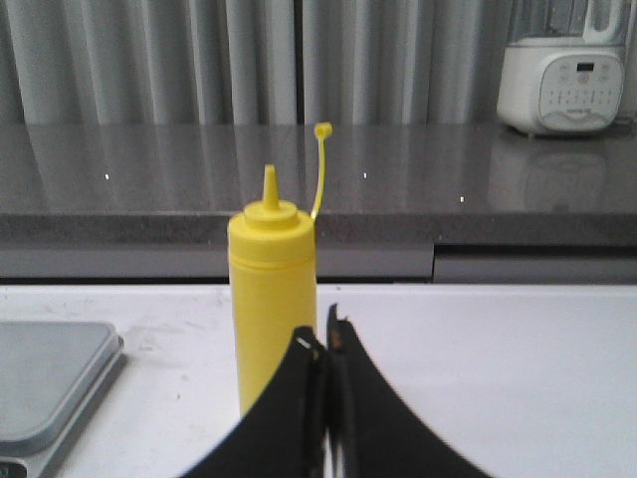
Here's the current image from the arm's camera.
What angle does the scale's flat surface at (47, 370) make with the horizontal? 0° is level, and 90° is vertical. 2 degrees
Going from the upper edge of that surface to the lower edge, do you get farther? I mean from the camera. No
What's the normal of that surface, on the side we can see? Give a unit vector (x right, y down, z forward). x=0.00, y=-0.91, z=-0.40
